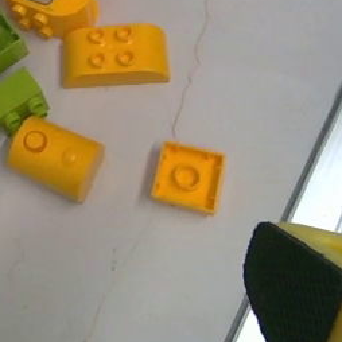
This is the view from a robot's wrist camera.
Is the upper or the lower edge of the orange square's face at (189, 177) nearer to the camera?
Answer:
The lower edge
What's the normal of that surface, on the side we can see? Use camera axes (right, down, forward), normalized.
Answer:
[0.01, -0.25, -0.97]
